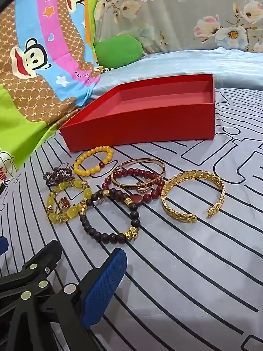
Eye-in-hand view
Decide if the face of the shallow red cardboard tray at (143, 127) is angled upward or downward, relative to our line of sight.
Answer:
down
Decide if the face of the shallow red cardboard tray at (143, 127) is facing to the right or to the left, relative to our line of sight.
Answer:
left
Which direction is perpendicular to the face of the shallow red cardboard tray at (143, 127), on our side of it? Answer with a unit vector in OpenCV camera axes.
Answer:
[-0.29, 0.69, -0.66]
